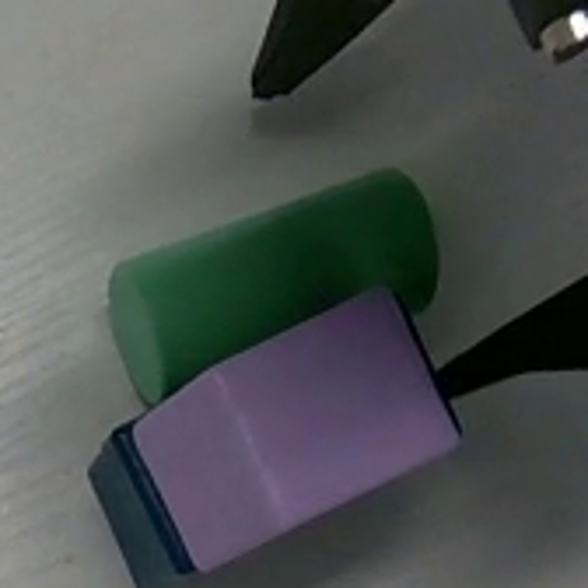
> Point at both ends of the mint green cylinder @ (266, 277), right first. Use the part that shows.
(428, 208) and (116, 341)
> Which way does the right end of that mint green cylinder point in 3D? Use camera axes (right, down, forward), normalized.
[0.86, -0.33, 0.40]
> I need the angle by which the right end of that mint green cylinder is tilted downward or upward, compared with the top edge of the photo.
23 deg upward
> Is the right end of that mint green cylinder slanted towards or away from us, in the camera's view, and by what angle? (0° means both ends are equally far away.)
23 deg away from us
